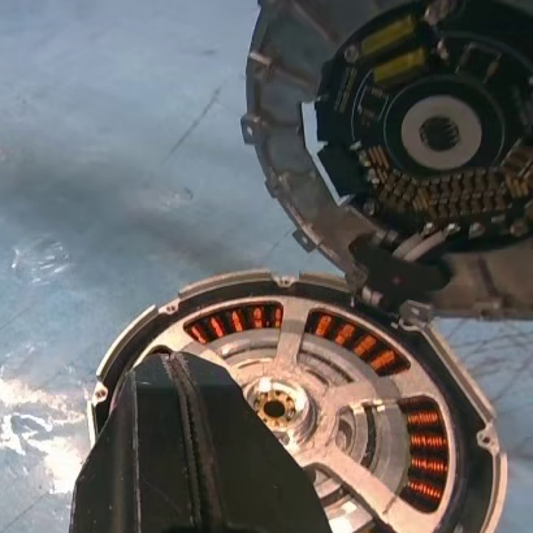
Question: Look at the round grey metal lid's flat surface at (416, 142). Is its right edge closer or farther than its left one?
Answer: Closer.

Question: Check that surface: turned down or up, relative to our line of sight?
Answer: Down.

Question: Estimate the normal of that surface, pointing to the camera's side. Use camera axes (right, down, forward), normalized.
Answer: [-0.56, 0.56, -0.61]

